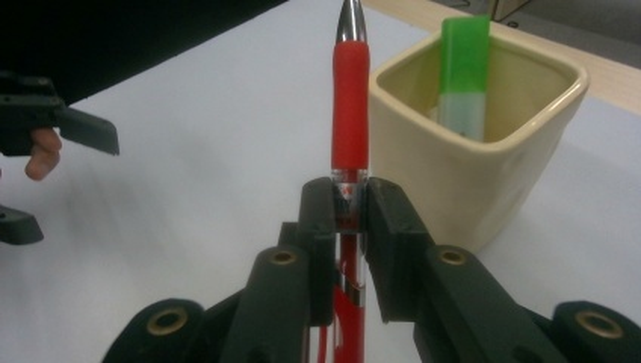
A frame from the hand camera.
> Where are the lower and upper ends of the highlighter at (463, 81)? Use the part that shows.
(461, 140) and (466, 15)
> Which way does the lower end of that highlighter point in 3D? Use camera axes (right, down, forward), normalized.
x=0.02, y=0.98, z=0.17
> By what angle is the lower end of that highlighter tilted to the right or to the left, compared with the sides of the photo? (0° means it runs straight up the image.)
2 degrees left.
